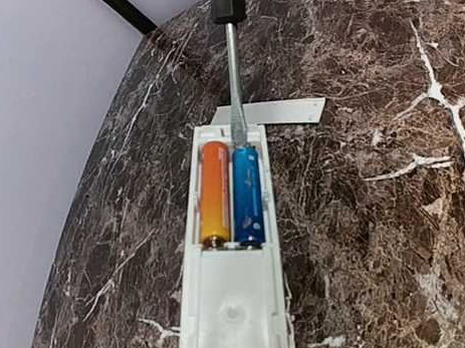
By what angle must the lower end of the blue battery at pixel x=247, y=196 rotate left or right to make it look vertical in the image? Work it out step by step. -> Ends: lower x=250, y=246; upper x=243, y=147
Result: Turn it 4° left.
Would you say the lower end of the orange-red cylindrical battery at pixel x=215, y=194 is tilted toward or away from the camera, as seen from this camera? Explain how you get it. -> Ends: lower x=213, y=247; upper x=217, y=141
Axis, upper to lower (right, down, forward): (0.00, 0.74, -0.68)
Result: Toward.
